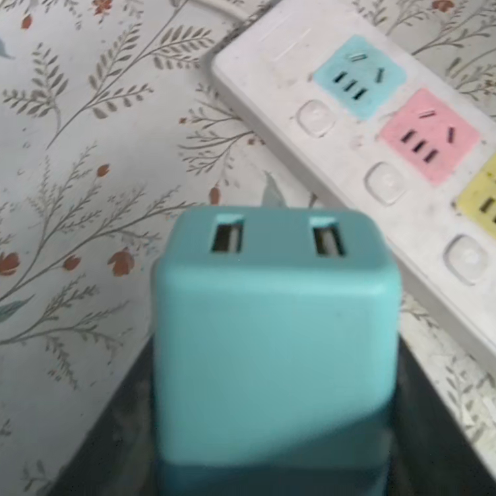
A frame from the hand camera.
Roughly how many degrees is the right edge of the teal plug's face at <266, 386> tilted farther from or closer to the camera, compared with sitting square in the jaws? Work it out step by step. Normal (right, down, forward): x=-0.02, y=0.39, z=-0.92
Line between the fingertips: x=1.00, y=0.00, z=-0.04
Result: 1 degree farther.
